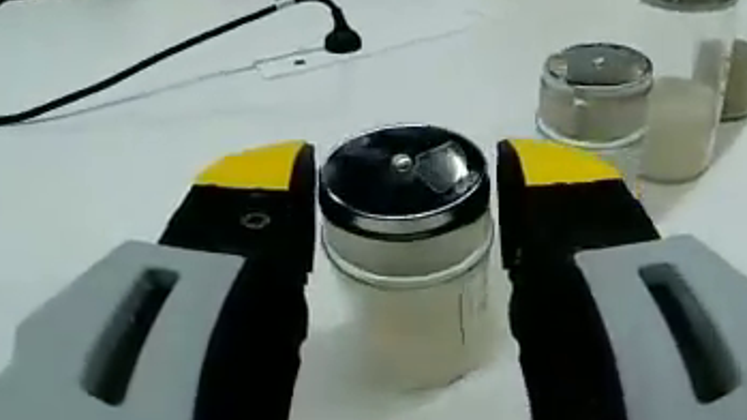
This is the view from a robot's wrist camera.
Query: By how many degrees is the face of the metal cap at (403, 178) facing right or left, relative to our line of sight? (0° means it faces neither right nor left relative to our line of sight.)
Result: 7° left
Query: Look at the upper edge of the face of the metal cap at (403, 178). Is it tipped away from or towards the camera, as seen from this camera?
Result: away
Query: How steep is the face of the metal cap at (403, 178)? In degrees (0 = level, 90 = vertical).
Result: 10°
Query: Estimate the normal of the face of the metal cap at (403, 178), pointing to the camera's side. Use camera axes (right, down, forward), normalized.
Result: x=-0.13, y=-0.63, z=-0.77
